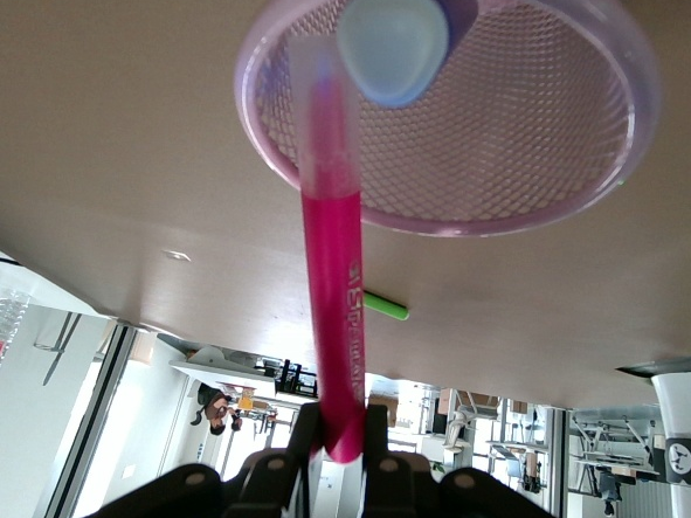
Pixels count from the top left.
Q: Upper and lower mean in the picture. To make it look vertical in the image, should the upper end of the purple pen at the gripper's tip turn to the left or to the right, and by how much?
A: turn it to the right by 4°
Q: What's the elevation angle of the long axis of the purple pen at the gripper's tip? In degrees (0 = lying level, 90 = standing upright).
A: 39°
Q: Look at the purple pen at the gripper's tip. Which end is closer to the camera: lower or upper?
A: the upper end
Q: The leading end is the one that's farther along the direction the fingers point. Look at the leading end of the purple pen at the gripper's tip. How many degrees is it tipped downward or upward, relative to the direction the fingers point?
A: downward by 67°
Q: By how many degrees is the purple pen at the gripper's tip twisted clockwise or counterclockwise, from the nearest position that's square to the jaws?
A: 0°
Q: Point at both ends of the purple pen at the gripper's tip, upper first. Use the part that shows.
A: x=319, y=36 and x=347, y=462
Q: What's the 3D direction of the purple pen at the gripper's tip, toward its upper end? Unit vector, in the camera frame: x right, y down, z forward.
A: x=-0.04, y=-0.88, z=-0.47
